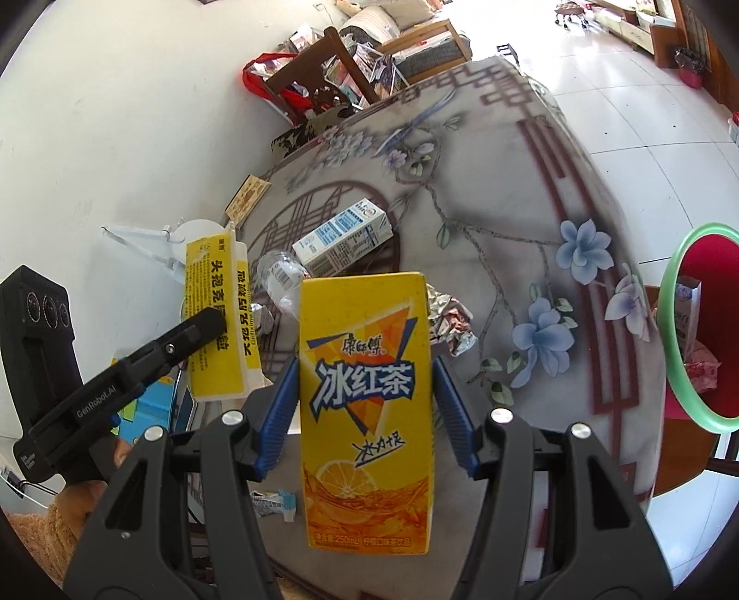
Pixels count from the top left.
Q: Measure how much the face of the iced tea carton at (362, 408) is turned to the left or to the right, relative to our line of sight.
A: Left by 8°.
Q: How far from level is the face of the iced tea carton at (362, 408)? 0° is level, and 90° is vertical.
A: 31°.
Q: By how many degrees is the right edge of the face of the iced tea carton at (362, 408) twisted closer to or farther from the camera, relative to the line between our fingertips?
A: Closer by 7°.
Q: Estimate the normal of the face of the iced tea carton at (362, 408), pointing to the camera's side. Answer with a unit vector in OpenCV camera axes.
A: x=-0.11, y=-0.22, z=-0.97
